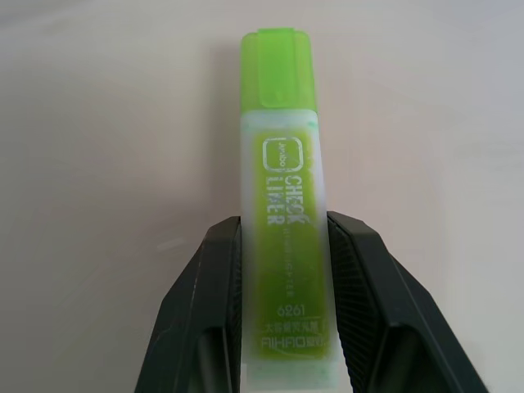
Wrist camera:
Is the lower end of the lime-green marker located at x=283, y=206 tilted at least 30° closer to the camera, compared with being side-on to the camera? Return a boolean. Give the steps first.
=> Ends: lower x=289, y=390; upper x=278, y=28
Axis, upper to lower (right, down, forward): [0.01, 0.96, -0.28]
Result: false
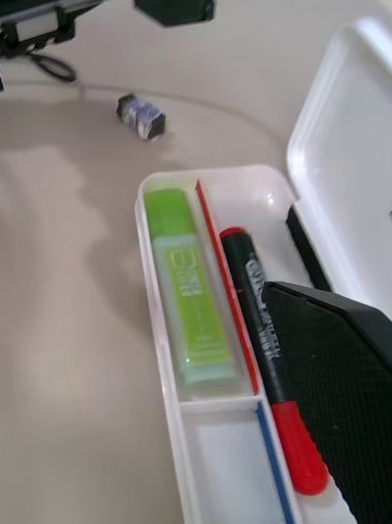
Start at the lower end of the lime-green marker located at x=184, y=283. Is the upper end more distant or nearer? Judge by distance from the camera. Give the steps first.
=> Ends: upper x=161, y=189; lower x=208, y=381
Axis, lower to upper (right, down, forward): [-0.22, -0.84, 0.50]
Result: more distant
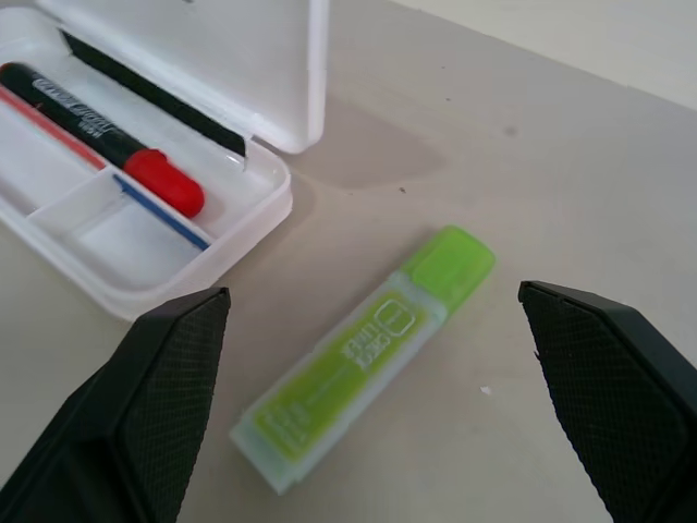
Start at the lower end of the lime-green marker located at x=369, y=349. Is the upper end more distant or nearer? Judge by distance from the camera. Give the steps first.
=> Ends: upper x=476, y=238; lower x=255, y=466
Axis, lower to upper (right, down, forward): [0.67, -0.57, 0.49]
Result: more distant
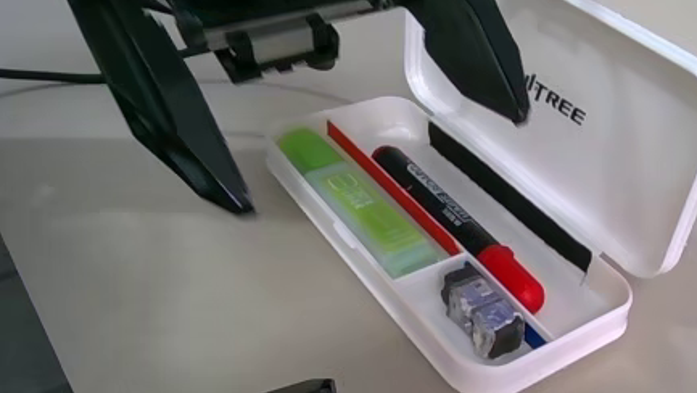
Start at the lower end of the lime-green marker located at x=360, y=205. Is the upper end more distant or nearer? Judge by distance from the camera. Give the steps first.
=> Ends: upper x=289, y=129; lower x=426, y=275
Axis, lower to upper (right, down, forward): [-0.46, -0.50, 0.74]
Result: more distant
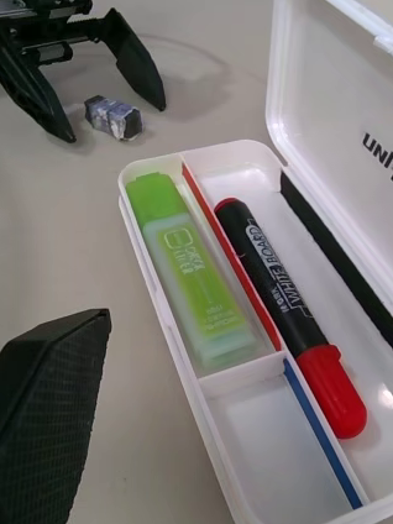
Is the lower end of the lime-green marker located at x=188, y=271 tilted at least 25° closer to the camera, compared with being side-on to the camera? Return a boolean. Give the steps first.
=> Ends: lower x=231, y=366; upper x=144, y=174
Axis, upper to lower (right, down, forward): [0.33, 0.71, -0.62]
Result: true
